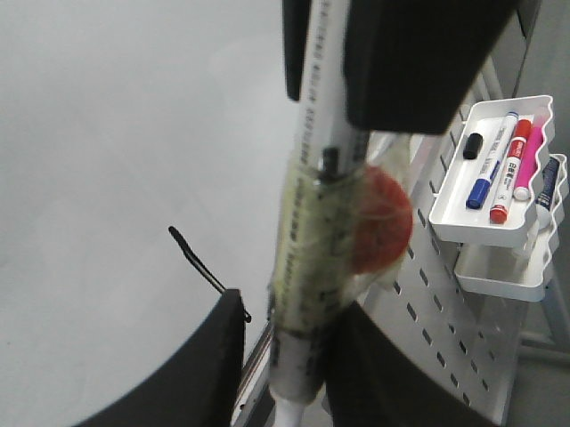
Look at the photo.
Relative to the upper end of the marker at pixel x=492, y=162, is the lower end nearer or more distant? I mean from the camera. Nearer.
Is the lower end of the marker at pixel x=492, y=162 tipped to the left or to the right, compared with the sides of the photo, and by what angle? Left by 23 degrees.
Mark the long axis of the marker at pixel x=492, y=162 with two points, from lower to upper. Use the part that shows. x=472, y=209 and x=514, y=112
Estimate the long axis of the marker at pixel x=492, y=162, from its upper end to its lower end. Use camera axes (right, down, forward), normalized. [-0.51, 0.71, -0.48]
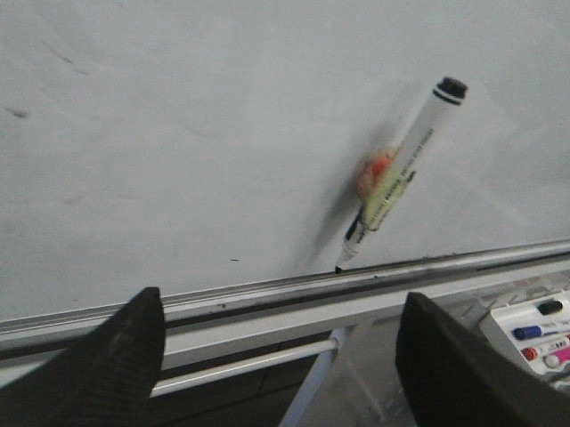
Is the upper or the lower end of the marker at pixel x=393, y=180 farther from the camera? Lower.
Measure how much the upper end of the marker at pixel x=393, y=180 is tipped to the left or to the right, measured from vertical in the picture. Right by 32 degrees.
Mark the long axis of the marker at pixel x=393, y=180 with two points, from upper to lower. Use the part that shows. x=456, y=80 and x=335, y=272
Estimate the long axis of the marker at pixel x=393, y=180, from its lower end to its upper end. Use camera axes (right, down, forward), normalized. [0.39, -0.77, -0.50]
